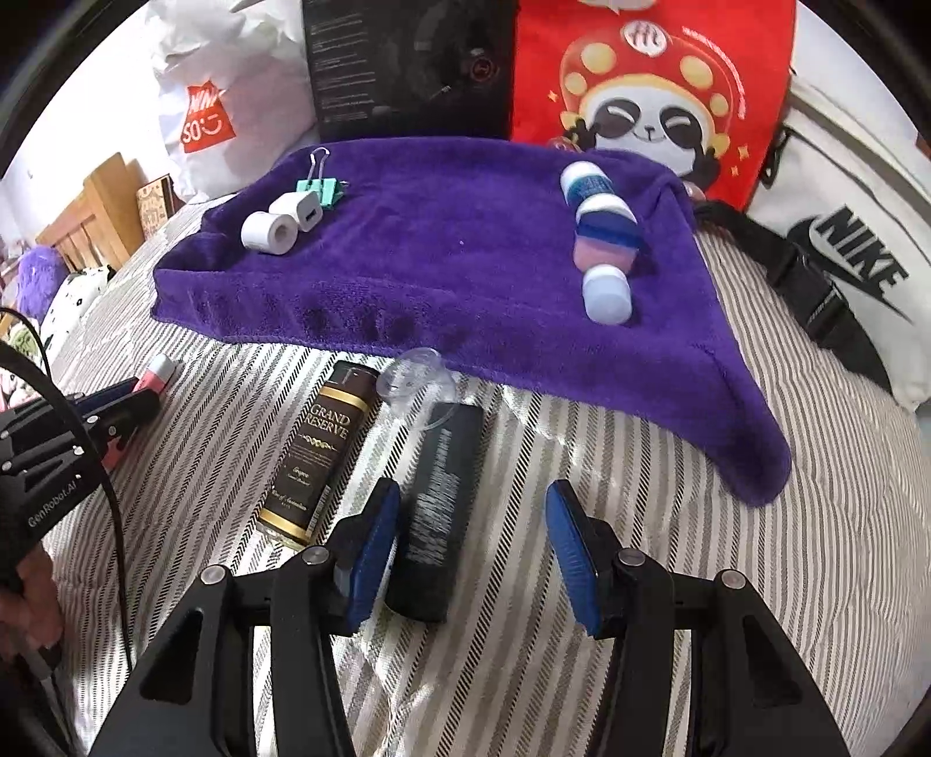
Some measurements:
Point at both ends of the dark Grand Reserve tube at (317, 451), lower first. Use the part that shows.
(277, 541) and (363, 363)
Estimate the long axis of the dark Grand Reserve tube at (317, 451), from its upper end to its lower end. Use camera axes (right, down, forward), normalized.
(-0.29, 0.79, -0.54)
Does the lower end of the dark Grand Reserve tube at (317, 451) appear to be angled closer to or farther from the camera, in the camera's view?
closer
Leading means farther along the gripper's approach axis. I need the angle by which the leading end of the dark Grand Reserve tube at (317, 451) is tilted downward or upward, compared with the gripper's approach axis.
43 degrees up
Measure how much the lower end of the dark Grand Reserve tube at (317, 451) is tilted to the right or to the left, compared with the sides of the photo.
26 degrees left
